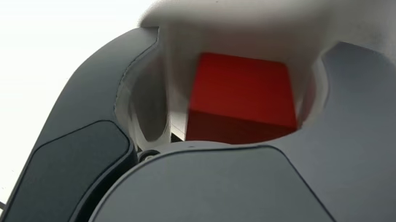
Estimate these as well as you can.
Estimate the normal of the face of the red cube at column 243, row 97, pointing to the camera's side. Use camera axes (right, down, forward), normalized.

(0.05, -0.67, -0.74)

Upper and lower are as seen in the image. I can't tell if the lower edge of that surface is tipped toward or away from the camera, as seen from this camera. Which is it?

Toward the camera

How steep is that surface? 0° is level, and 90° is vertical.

89 deg

